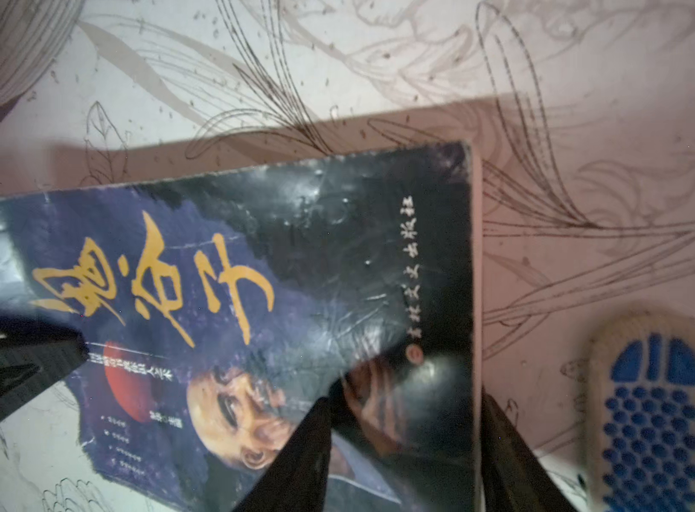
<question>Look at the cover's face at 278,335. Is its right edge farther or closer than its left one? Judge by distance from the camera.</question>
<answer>Closer.</answer>
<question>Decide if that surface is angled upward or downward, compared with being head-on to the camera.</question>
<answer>Down.</answer>
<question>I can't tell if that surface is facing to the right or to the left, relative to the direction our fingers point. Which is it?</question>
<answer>Left.</answer>
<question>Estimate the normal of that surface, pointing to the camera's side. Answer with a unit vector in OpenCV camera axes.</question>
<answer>(-0.48, 0.21, -0.85)</answer>
